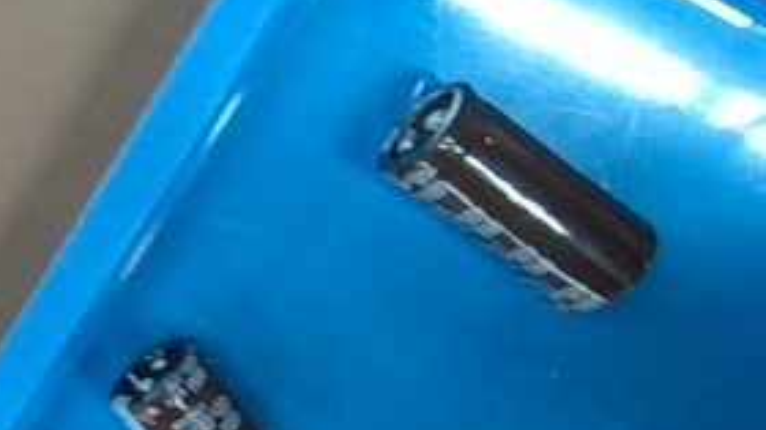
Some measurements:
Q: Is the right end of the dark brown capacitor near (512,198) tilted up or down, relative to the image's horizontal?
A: Down
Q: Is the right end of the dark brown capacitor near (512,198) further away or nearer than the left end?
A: Further away
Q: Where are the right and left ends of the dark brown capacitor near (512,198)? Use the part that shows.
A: (623,290) and (409,112)
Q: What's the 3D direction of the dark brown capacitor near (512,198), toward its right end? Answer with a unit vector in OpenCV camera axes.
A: (0.70, 0.63, 0.34)
